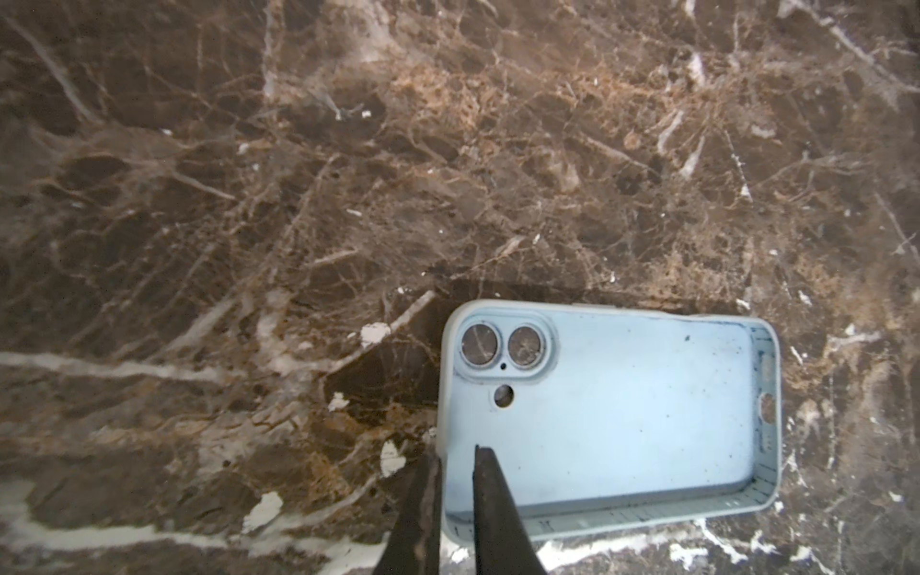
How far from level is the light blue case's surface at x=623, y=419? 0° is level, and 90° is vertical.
1°

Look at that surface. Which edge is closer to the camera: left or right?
the left edge

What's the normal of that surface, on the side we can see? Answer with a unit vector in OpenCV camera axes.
x=0.25, y=-0.04, z=-0.97

